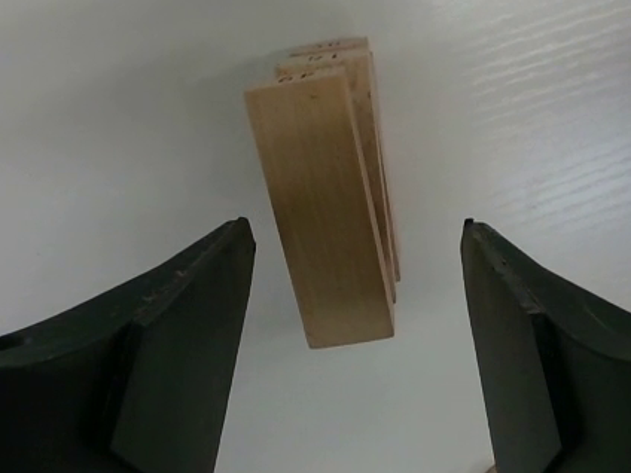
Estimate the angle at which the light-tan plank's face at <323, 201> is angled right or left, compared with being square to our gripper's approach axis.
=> Left by 1°.
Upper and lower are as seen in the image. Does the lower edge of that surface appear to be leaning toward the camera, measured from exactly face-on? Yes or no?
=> No.
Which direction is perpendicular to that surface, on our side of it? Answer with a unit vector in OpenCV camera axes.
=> (-0.12, 0.45, -0.89)
